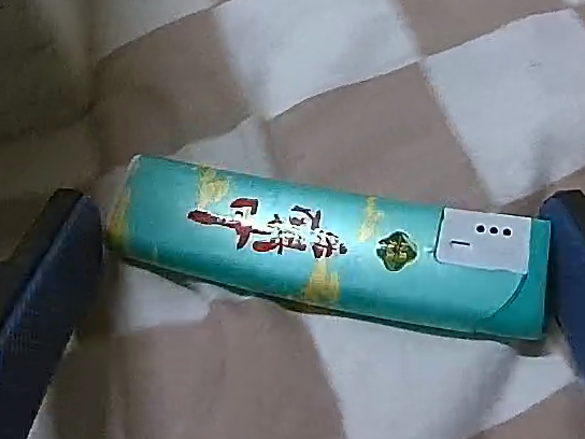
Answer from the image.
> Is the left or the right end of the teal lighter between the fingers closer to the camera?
the right end
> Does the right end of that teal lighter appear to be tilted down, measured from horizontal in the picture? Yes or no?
yes
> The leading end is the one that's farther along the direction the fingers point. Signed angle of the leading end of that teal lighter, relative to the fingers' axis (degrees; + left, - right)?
75
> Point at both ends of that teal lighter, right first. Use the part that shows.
551,287 and 111,201
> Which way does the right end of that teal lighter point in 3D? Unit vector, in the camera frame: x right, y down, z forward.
x=0.95, y=0.19, z=-0.23
